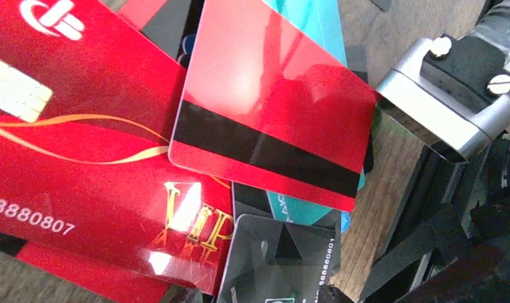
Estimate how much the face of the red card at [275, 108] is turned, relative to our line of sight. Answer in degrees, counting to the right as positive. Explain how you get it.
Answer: Normal (right, down, forward): (0.60, 0.03, -0.80)
Result: 40
